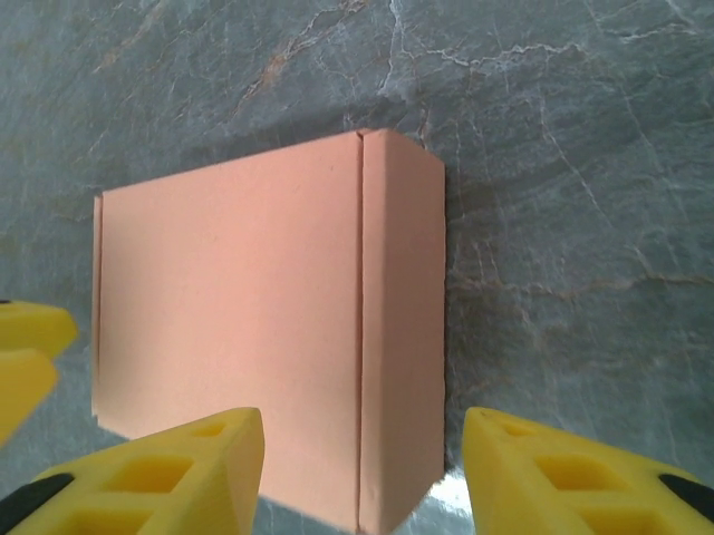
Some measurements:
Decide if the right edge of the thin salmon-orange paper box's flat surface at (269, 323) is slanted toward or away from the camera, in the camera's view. Toward the camera
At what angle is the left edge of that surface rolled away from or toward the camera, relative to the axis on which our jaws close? 35 degrees away from the camera
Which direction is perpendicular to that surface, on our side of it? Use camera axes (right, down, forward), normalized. [-0.59, -0.02, -0.81]
